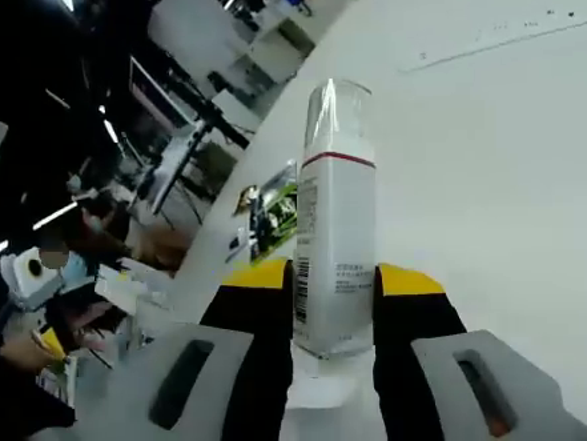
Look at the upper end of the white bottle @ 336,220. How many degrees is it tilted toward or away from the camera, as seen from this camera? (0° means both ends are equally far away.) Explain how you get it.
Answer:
Ends: upper 341,79; lower 331,359
Axis, lower to upper (right, down, forward): (0.07, -0.99, 0.10)
Result: Away by 8 degrees.
